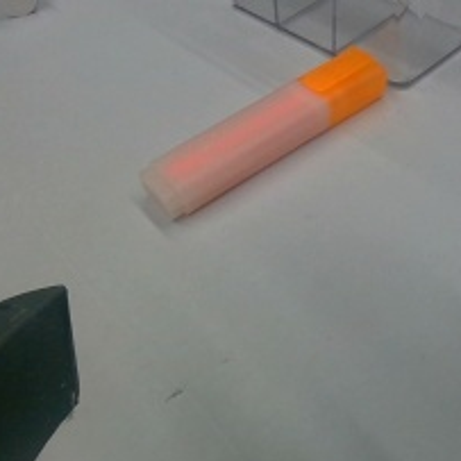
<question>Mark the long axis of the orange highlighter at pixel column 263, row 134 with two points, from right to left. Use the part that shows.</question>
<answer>column 380, row 63 and column 154, row 201</answer>
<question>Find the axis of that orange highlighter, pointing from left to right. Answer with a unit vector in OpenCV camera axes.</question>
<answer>(0.81, -0.54, 0.24)</answer>
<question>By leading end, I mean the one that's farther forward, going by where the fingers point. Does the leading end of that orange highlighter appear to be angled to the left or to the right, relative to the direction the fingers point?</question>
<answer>Right.</answer>
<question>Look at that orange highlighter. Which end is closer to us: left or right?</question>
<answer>Left.</answer>
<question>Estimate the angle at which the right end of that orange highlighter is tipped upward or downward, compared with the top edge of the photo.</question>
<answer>31 deg up.</answer>
